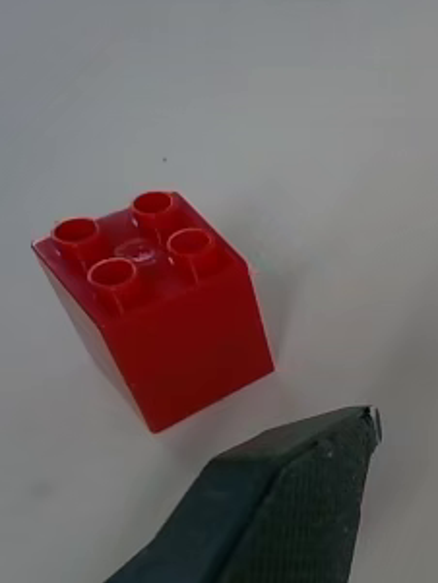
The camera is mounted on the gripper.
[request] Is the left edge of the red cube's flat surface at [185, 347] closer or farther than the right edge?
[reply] Closer.
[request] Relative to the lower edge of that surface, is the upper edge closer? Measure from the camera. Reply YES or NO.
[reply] YES
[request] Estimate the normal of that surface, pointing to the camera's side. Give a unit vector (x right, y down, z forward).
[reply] x=0.44, y=0.57, z=-0.69
